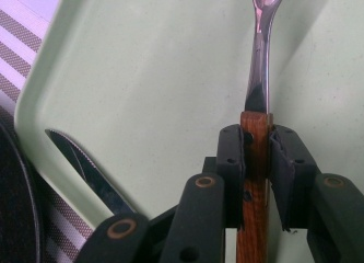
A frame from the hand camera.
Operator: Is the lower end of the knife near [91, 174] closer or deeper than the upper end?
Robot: closer
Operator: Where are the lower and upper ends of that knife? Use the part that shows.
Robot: [128, 216] and [50, 127]
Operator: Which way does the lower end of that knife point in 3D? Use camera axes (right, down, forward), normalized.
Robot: (0.67, 0.64, -0.37)
